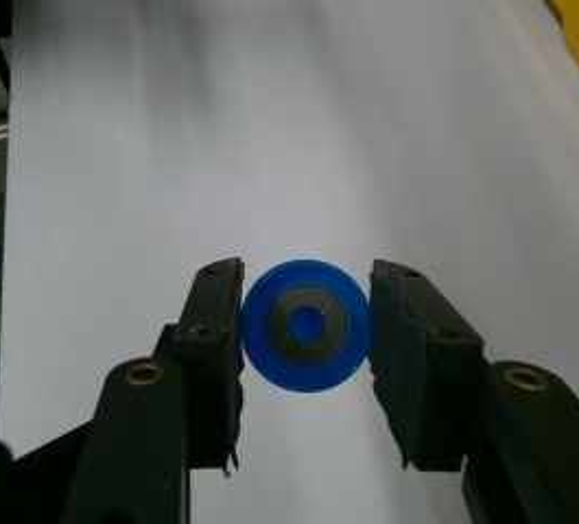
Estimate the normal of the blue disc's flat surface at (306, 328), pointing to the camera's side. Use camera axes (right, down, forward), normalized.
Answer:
(0.10, -0.14, -0.98)
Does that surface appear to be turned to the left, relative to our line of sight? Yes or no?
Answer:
No
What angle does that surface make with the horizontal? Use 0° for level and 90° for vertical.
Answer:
20 deg
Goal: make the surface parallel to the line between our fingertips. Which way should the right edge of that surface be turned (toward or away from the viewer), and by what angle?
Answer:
Turn it toward the viewer by 2 deg
